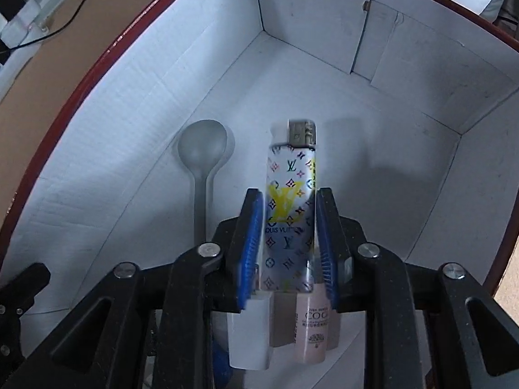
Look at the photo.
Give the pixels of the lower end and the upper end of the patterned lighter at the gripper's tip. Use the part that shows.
[282, 291] and [298, 119]
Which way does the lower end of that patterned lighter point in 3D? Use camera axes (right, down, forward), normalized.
[-0.12, 0.99, -0.11]
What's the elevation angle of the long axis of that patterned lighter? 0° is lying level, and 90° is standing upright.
1 deg
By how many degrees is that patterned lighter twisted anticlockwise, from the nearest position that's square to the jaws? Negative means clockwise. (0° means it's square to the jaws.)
-6
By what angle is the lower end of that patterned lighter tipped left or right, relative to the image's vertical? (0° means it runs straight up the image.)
left by 5 deg
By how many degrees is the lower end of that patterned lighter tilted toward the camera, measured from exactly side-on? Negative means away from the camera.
5
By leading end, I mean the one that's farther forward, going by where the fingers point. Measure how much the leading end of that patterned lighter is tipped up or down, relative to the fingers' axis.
up by 54 deg
